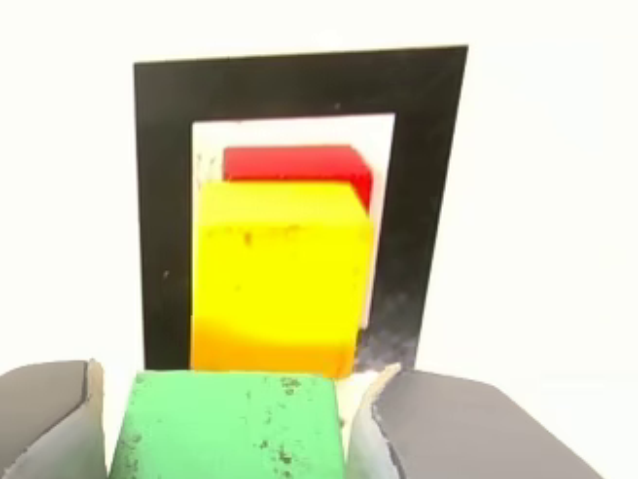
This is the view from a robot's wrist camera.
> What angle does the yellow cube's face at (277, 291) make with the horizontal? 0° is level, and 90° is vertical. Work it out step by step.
Normal (right, down, forward): x=0.08, y=0.30, z=-0.95
Up: x=0.12, y=0.30, z=-0.94
Result: 2°.
